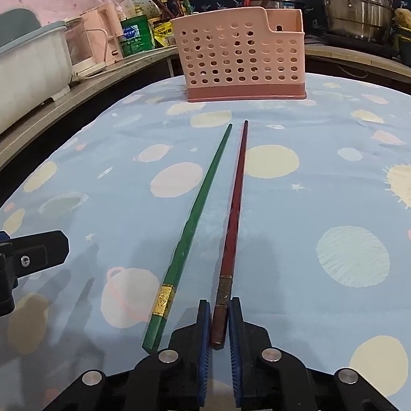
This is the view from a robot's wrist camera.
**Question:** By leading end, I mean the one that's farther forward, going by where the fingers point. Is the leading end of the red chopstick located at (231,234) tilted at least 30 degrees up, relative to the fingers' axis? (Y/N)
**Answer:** Y

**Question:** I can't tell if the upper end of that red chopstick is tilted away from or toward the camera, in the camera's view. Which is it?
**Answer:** Away

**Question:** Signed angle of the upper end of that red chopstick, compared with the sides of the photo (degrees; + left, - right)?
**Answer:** -8

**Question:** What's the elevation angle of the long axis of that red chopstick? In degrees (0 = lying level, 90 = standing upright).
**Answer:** 1 degree

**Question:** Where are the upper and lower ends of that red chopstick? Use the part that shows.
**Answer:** (246,120) and (215,349)

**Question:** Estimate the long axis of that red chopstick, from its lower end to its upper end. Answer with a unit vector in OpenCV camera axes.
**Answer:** (0.17, -0.68, 0.71)

